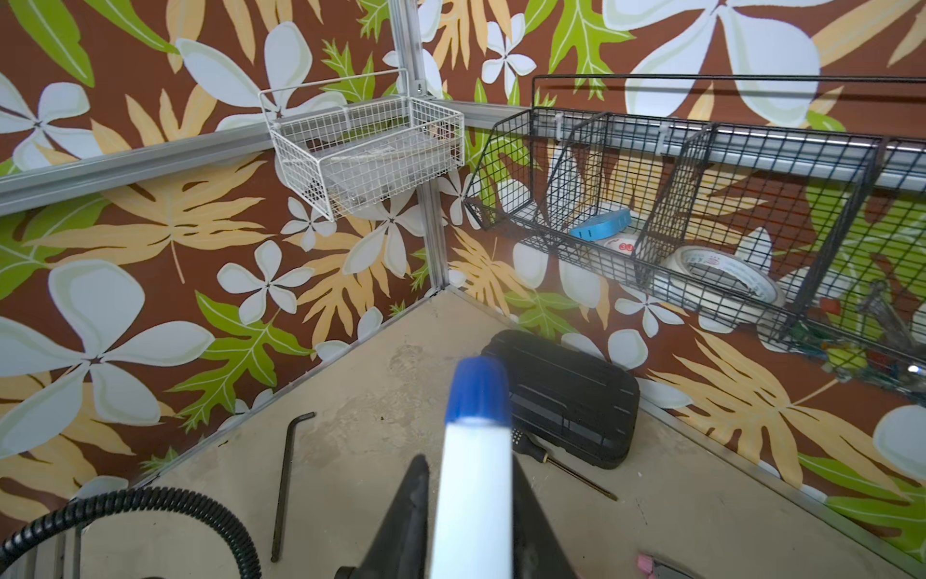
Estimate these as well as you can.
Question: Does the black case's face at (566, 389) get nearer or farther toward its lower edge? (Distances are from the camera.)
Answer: nearer

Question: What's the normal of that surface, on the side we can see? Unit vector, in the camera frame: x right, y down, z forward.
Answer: [-0.07, -0.80, -0.59]

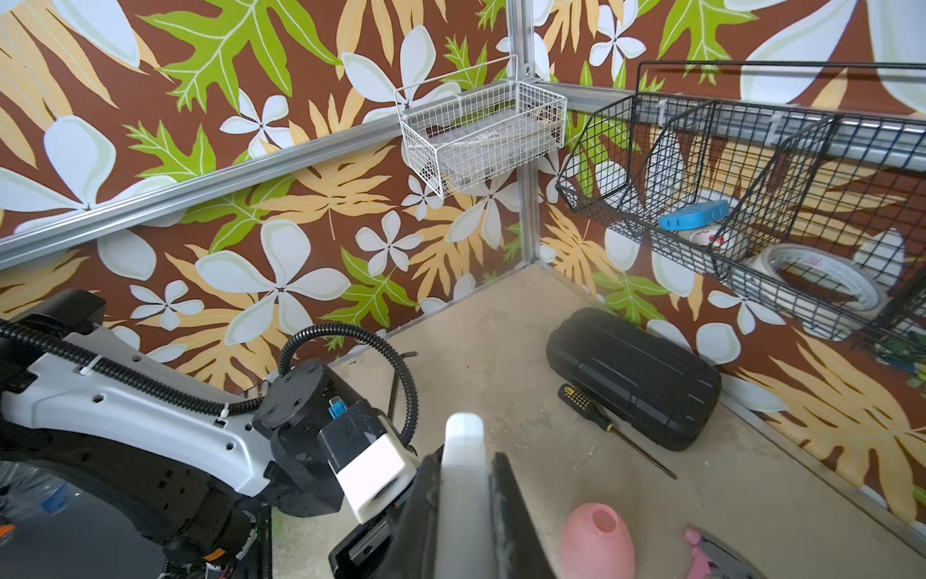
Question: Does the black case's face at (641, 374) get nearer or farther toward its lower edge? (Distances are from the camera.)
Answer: nearer

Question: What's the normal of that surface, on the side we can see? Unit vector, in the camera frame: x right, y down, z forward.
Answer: [-0.17, -0.76, -0.63]

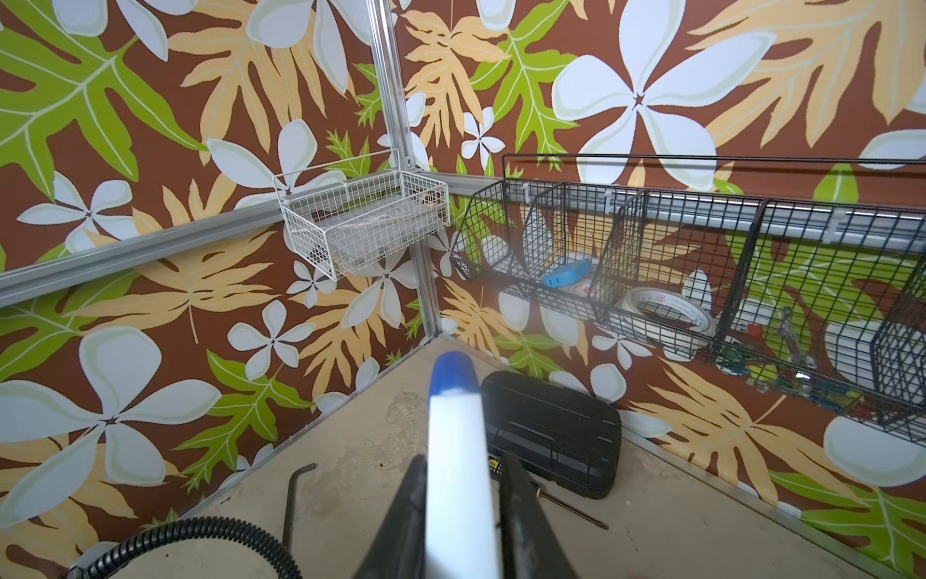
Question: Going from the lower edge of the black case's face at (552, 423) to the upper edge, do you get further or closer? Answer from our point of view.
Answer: further

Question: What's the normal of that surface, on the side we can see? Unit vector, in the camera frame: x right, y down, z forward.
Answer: [-0.11, -0.87, -0.48]

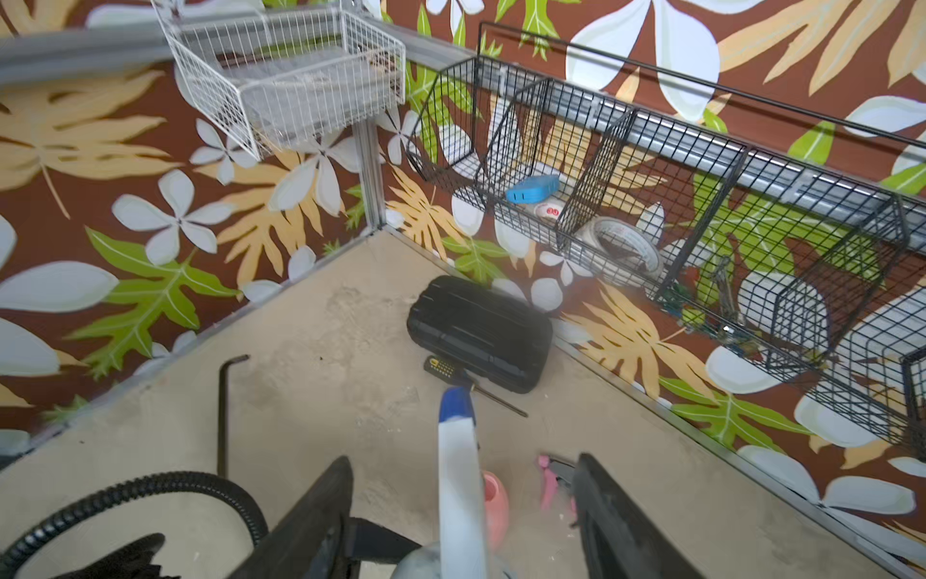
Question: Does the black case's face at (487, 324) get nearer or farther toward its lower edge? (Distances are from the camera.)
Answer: nearer

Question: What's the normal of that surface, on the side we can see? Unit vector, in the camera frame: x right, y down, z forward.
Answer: [0.08, -0.67, -0.74]

